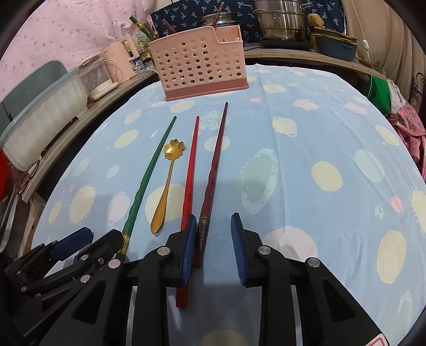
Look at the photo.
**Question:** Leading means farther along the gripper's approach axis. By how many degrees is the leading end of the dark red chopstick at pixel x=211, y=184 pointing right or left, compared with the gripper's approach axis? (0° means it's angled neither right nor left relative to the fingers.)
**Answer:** 10° right

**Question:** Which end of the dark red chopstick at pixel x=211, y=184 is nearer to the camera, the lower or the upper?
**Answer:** Lower

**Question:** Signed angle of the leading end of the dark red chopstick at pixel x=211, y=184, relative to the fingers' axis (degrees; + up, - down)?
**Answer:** 37

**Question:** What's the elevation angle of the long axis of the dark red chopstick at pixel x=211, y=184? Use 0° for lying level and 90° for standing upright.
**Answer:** 0°

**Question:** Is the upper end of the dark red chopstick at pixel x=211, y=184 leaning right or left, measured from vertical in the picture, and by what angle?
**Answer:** 11° right

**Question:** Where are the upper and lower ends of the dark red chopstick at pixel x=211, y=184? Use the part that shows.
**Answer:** x=227, y=102 and x=196, y=266

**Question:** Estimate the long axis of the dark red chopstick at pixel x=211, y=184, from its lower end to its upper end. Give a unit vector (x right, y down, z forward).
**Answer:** [0.14, -0.75, 0.64]

